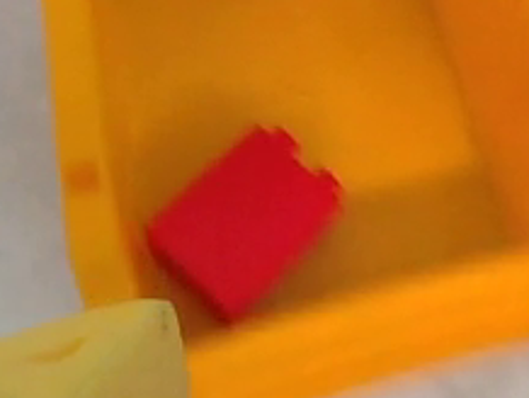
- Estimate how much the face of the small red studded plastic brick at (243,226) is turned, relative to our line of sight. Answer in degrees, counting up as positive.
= 10
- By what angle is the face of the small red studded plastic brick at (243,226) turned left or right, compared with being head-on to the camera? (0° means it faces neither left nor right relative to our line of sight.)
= Right by 3 degrees
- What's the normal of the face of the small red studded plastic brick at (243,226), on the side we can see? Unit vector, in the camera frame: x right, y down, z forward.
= [0.07, -0.21, -0.98]
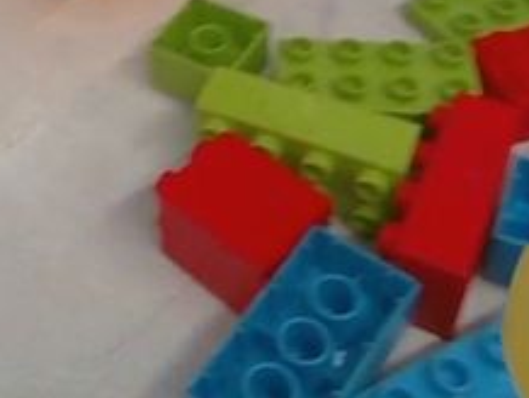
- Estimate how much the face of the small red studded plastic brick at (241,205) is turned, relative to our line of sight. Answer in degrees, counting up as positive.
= 34
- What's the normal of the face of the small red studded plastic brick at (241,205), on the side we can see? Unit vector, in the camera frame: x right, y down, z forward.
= [0.02, -0.57, -0.82]
